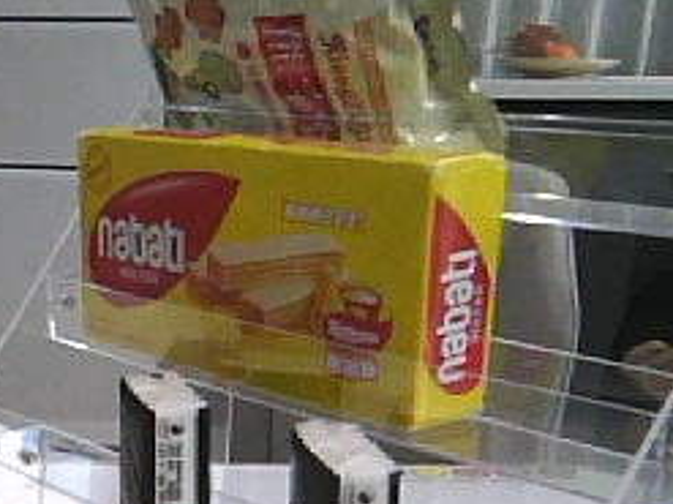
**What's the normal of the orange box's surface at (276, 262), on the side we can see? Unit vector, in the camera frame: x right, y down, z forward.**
(-0.70, 0.09, -0.71)

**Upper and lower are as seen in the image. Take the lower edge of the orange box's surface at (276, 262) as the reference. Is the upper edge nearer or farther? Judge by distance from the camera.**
Nearer

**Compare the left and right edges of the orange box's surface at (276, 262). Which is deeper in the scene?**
Left

